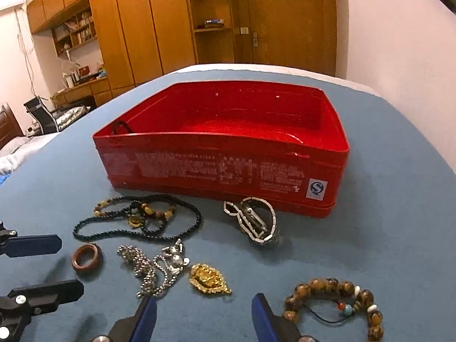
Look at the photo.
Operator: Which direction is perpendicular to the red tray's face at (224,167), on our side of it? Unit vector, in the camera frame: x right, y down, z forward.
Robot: (-0.25, 0.53, -0.81)
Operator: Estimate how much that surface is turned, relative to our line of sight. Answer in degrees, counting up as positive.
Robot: -32
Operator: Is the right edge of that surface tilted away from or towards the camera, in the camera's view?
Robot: towards the camera
